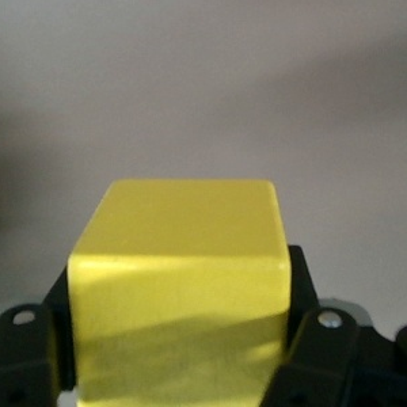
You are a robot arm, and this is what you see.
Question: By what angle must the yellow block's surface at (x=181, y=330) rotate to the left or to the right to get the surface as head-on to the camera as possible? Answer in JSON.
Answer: {"turn": "right", "degrees": 6}

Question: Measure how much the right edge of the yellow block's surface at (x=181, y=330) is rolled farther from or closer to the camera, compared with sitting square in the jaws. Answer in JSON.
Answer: {"direction": "closer", "degrees": 1}

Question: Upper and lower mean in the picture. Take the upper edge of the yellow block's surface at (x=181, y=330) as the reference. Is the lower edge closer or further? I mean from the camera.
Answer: Further

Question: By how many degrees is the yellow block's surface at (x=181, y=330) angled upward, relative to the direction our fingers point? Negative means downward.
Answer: -4

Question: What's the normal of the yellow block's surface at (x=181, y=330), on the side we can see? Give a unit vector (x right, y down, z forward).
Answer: (-0.05, 0.39, -0.92)

